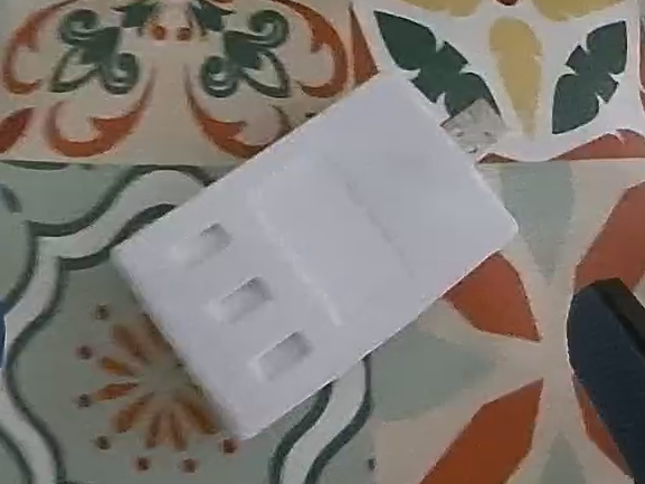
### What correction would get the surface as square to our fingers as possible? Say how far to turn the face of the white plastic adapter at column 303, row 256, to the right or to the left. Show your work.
Normal (right, down, forward): (0.13, -0.17, -0.98)
Fingers: (-0.06, -0.47, 0.88)
Result: Turn it to the left by 5°

